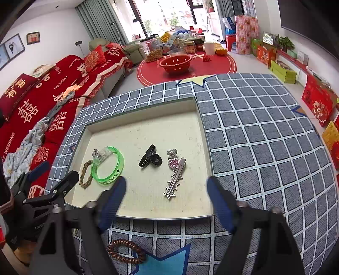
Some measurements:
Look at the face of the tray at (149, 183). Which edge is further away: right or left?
The left edge.
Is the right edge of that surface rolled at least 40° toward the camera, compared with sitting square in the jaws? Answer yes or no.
No.
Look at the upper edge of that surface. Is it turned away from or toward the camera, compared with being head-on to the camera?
Away from the camera.
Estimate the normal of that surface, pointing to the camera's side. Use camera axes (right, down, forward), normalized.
(-0.24, -0.60, -0.77)
